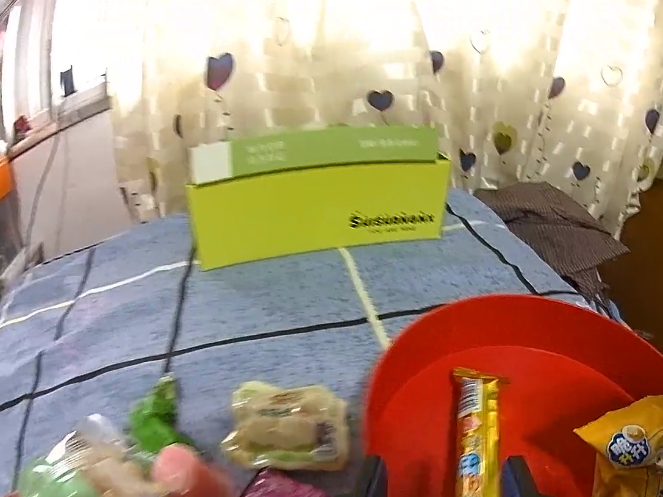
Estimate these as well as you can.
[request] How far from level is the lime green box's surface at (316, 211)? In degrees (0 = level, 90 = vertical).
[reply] 90°.
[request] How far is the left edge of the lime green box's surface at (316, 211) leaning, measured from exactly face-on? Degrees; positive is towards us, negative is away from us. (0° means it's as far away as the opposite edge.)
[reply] 8
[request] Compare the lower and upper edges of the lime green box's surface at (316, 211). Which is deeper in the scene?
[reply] Lower.
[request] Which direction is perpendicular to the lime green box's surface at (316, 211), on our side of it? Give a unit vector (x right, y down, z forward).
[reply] x=0.17, y=0.47, z=-0.87
